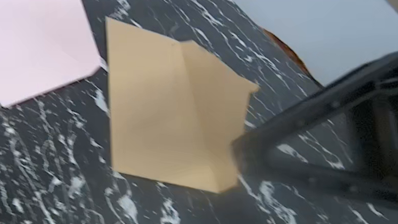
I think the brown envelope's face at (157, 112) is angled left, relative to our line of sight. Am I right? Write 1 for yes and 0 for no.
0

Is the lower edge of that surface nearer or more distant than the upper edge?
nearer

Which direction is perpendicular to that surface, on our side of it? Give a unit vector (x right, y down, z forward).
(0.54, -0.61, -0.58)

